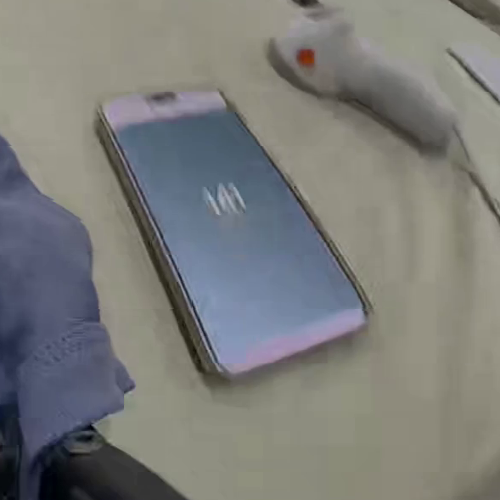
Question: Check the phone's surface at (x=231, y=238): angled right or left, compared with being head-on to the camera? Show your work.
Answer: Normal (right, down, forward): (0.30, -0.59, -0.75)
Result: Right.

